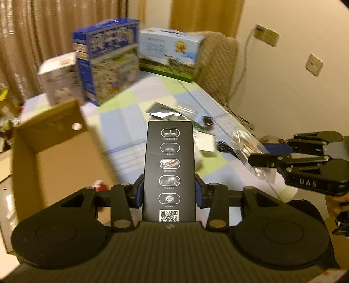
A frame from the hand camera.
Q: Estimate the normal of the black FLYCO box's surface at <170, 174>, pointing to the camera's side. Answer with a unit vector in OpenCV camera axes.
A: [0.04, -0.45, -0.89]
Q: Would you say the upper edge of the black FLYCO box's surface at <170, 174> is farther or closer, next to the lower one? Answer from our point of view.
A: farther
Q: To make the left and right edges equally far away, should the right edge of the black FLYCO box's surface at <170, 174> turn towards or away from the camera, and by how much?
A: turn it 1 deg towards the camera
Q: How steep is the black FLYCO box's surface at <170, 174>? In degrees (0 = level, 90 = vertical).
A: 13 deg
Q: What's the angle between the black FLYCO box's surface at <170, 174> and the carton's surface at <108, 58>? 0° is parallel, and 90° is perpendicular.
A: 87 deg
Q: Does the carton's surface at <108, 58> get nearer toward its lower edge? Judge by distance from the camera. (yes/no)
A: no
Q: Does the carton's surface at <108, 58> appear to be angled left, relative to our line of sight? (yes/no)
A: no
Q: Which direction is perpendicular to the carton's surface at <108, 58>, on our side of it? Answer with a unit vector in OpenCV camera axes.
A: [0.83, 0.49, -0.27]
